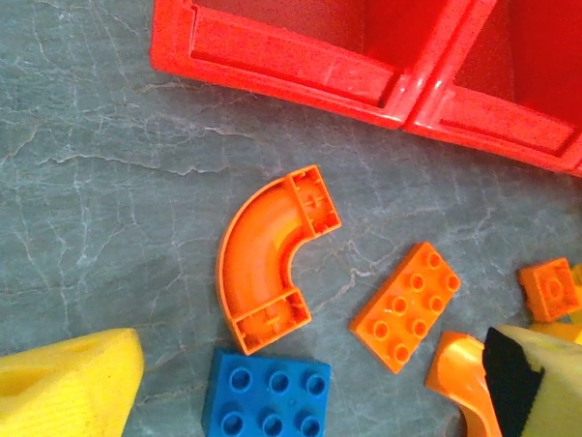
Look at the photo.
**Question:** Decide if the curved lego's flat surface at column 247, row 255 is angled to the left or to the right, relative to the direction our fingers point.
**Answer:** Right.

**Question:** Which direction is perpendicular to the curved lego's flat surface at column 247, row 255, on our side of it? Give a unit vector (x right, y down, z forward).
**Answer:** x=0.22, y=-0.21, z=-0.95

